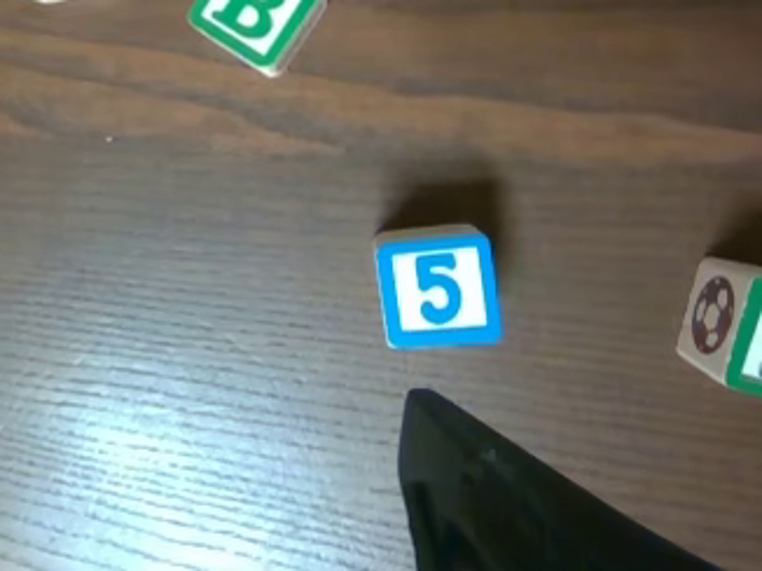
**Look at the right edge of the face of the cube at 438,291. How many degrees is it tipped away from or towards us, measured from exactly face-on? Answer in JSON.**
{"direction": "away", "degrees": 5}

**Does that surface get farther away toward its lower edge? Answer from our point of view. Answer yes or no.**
yes

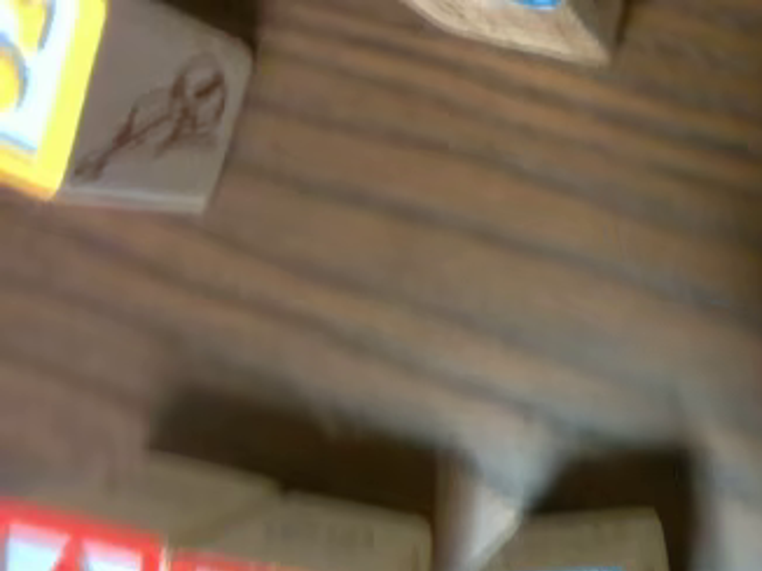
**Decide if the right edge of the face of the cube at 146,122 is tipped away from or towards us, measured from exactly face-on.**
away

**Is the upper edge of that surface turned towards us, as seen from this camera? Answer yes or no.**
yes

